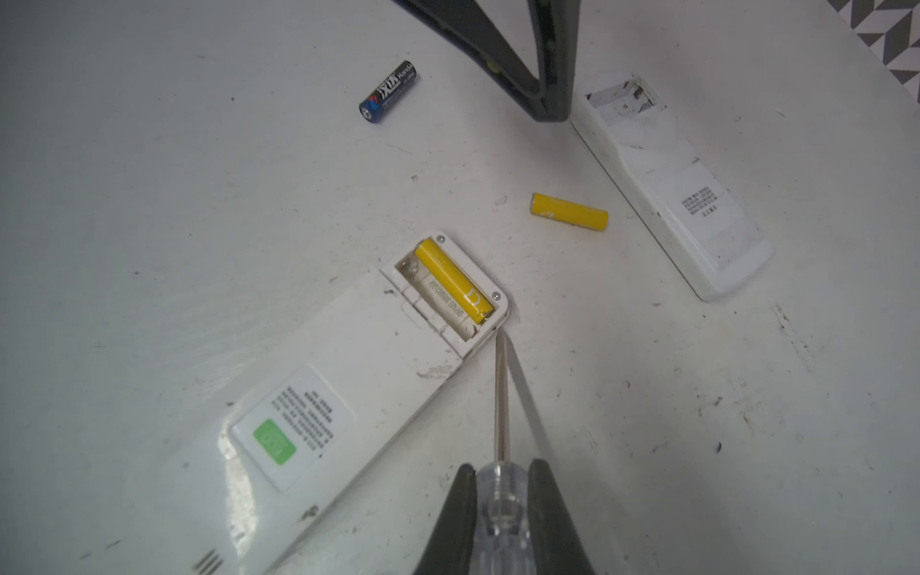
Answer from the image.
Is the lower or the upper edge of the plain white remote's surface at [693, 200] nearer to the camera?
lower
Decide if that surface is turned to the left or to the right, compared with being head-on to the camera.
right
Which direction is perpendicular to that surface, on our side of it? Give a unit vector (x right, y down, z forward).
(0.08, -0.38, -0.92)
